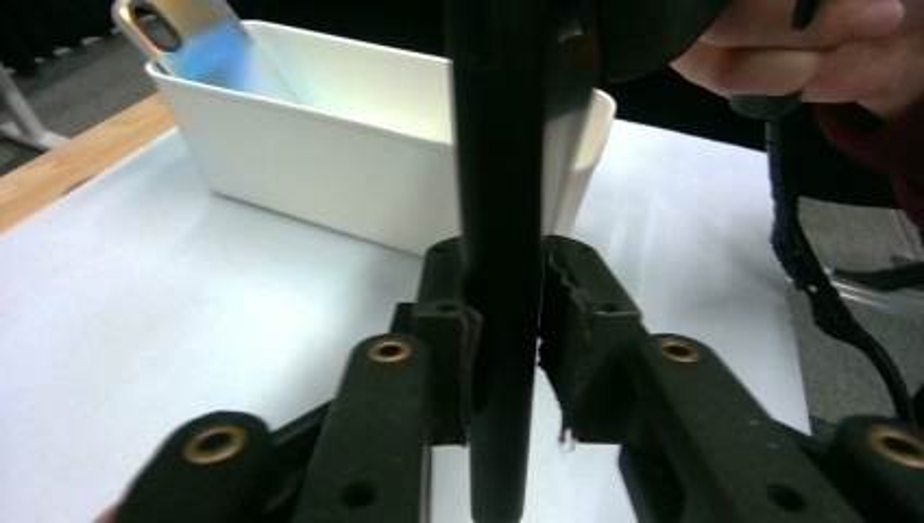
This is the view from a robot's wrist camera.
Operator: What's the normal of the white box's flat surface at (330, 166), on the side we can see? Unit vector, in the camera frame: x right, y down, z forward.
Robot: (-0.35, 0.69, -0.64)
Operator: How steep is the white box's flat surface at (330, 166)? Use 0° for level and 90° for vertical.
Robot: 87 degrees
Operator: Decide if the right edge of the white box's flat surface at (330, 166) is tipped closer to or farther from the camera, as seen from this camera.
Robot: closer
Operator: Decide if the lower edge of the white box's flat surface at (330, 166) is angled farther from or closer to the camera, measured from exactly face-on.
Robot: farther
